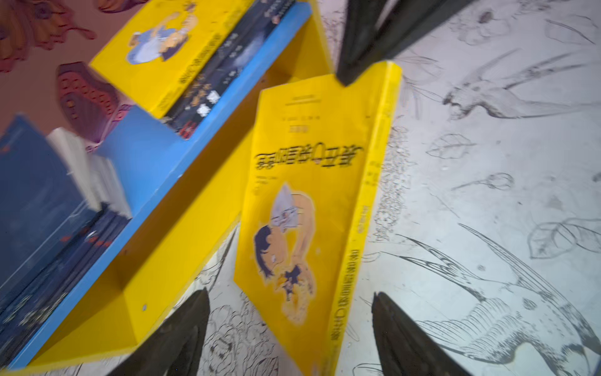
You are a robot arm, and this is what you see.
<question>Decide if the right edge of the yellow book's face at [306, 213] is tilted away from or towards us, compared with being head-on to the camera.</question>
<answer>towards</answer>
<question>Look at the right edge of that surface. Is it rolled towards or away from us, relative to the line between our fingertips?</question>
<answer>towards</answer>
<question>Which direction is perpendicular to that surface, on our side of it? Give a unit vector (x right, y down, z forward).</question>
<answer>(-0.73, -0.07, -0.68)</answer>
